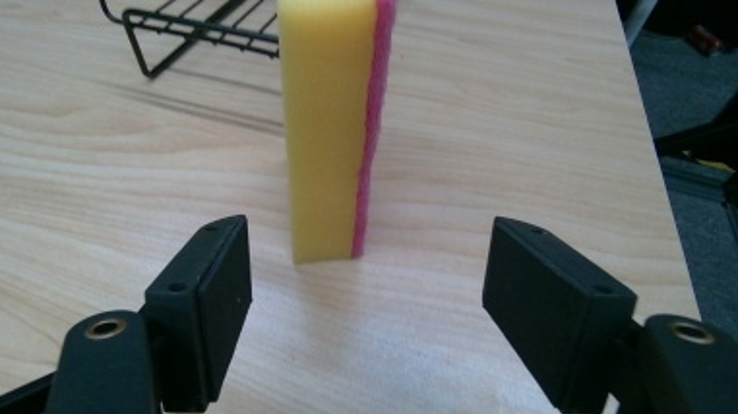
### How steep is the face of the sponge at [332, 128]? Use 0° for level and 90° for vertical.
90 degrees

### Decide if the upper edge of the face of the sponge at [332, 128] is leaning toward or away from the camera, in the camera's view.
toward the camera

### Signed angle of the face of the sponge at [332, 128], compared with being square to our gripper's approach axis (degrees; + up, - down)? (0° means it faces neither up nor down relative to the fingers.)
-34

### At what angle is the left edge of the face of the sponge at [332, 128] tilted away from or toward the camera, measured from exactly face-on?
toward the camera by 8 degrees

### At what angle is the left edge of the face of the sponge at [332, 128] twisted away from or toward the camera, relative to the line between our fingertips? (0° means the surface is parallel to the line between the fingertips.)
toward the camera by 6 degrees

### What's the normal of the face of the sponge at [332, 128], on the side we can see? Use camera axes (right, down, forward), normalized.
(0.16, 0.75, -0.64)

